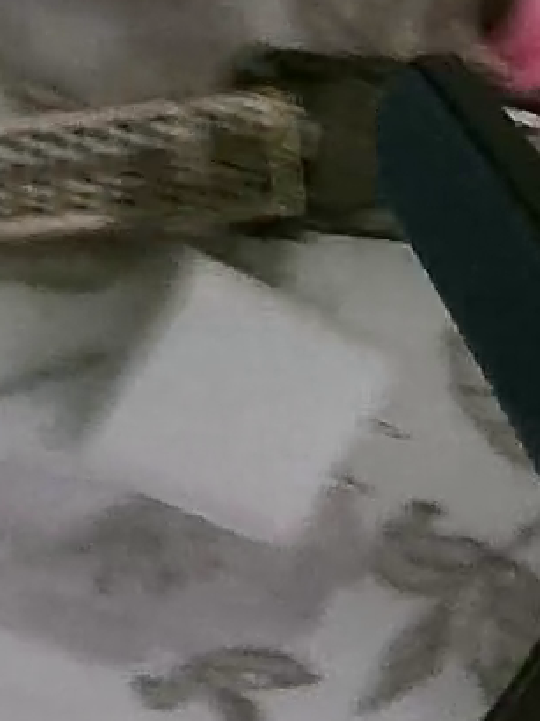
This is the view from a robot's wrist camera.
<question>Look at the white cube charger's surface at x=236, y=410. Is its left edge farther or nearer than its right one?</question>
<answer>nearer</answer>
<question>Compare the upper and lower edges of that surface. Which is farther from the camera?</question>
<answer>lower</answer>
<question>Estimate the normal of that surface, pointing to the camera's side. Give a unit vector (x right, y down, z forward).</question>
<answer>(0.28, 0.24, -0.93)</answer>
